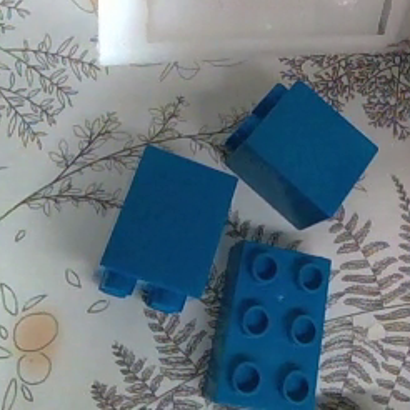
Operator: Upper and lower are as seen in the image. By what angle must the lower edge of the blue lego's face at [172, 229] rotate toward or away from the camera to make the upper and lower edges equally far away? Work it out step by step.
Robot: Normal (right, down, forward): x=0.20, y=-0.17, z=-0.97
Result: turn it away from the camera by 8 degrees
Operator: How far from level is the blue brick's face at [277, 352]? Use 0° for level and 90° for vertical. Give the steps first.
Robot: Normal (right, down, forward): x=0.20, y=-0.18, z=-0.96
Up: x=0.20, y=-0.16, z=-0.97
Result: 1 degree
